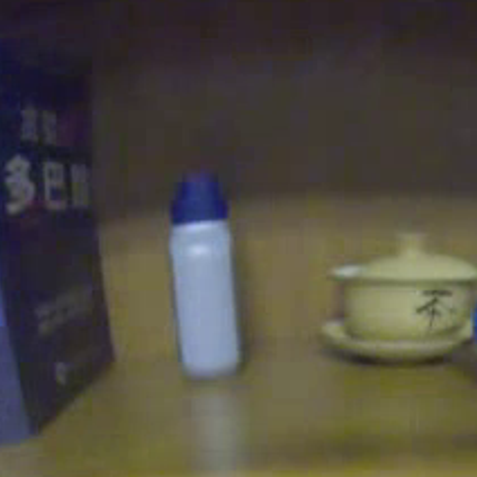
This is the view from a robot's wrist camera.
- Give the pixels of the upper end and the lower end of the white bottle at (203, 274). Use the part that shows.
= (197, 173) and (214, 378)
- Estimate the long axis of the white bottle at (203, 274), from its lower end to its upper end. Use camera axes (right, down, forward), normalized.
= x=-0.09, y=-0.99, z=0.04
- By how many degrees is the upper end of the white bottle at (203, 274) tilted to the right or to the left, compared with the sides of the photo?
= to the left by 5 degrees
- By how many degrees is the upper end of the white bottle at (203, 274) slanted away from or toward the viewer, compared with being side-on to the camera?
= 0 degrees
